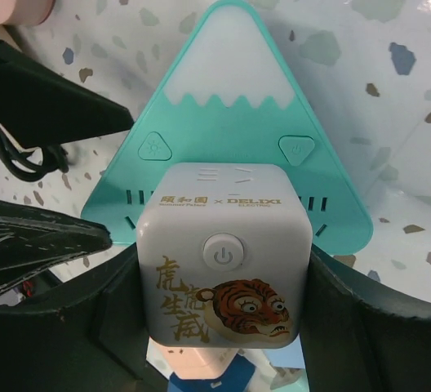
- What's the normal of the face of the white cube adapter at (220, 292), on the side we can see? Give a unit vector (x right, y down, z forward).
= (-0.04, 0.33, -0.94)
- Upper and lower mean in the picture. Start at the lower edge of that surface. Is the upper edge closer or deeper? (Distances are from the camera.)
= Closer.
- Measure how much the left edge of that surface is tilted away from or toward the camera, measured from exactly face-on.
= 2 degrees away from the camera.
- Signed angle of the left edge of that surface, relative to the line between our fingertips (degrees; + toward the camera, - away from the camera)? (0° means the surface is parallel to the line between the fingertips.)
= 0
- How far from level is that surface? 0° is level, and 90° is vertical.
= 32 degrees.
